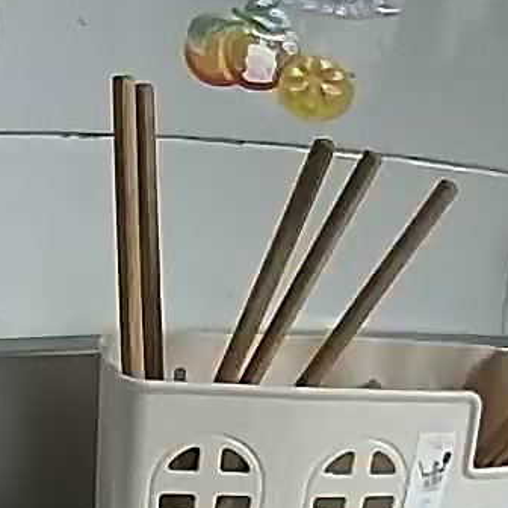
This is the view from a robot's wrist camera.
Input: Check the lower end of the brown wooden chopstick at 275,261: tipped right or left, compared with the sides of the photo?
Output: left
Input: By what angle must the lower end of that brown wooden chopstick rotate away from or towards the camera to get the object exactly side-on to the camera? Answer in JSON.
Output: {"turn": "towards", "degrees": 23}
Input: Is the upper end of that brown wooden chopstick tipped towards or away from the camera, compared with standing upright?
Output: towards
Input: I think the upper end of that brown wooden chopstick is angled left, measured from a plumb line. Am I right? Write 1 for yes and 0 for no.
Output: 0
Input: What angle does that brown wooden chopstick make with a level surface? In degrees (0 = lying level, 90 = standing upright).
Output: 70 degrees
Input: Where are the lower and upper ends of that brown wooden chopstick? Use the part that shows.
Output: 223,383 and 327,139
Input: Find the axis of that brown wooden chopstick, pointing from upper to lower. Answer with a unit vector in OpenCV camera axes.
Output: x=-0.35, y=0.85, z=0.38
